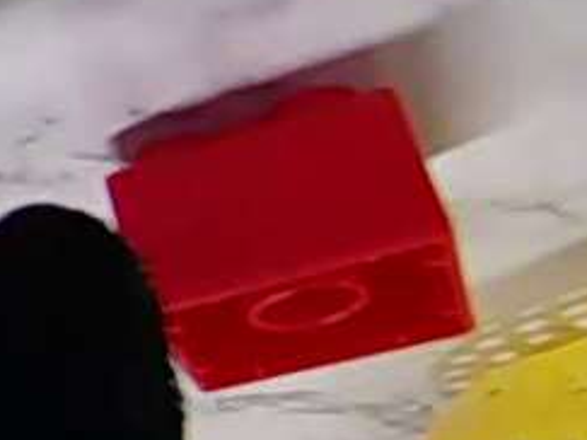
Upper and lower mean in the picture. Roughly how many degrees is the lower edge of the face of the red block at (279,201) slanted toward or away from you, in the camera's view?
31° toward
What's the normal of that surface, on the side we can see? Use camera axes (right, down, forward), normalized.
[-0.18, -0.50, -0.85]
